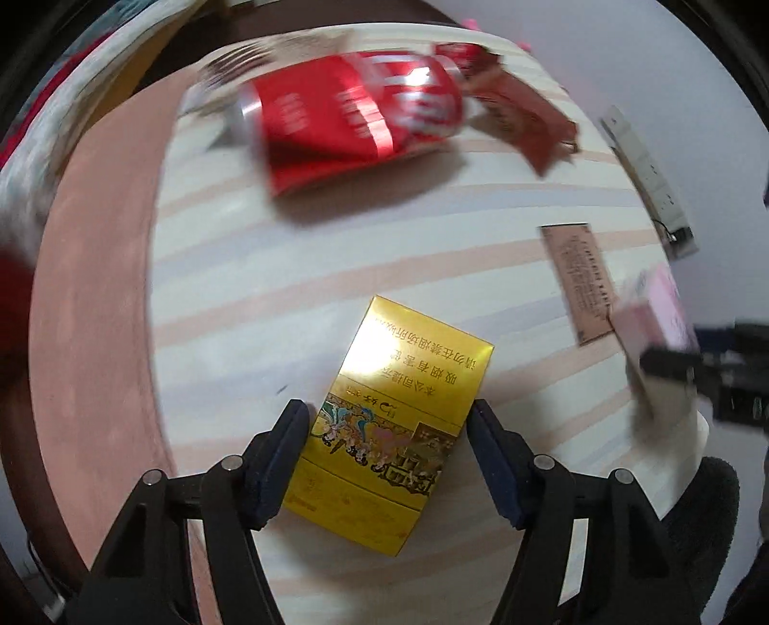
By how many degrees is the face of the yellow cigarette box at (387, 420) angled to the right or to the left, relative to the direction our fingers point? 4° left
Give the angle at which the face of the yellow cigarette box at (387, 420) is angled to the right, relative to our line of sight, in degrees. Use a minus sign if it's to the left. -2
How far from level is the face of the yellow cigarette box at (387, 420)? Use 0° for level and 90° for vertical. 9°
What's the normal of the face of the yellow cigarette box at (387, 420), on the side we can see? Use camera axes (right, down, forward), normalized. (-0.05, -0.32, -0.95)
